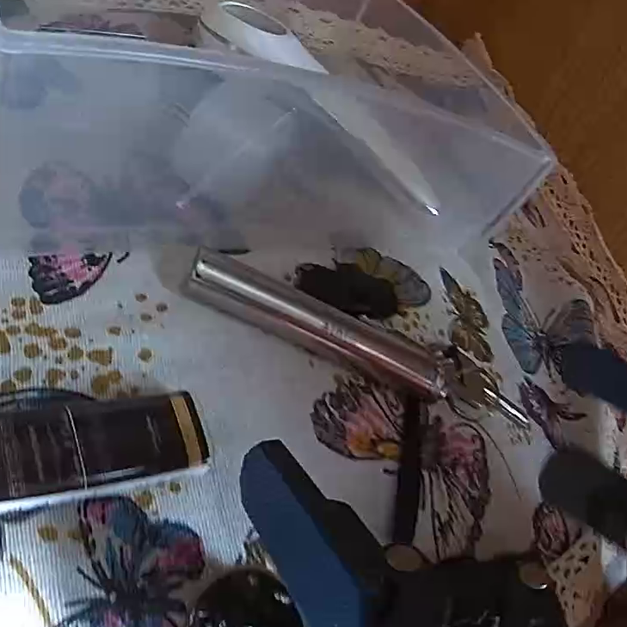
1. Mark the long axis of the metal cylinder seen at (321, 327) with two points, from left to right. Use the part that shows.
(189, 271) and (449, 388)
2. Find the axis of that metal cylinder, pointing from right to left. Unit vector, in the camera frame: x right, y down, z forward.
(-0.86, -0.37, -0.35)
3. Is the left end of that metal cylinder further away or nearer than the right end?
nearer
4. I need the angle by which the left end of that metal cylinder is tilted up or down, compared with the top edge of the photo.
up by 24°
